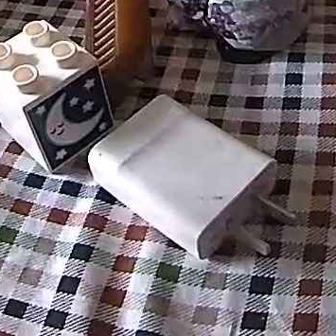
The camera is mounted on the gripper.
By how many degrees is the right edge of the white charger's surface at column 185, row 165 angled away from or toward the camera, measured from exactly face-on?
4 degrees toward
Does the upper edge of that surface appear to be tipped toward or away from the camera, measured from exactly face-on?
away
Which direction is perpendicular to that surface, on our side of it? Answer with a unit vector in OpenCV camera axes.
[-0.08, -0.55, -0.83]
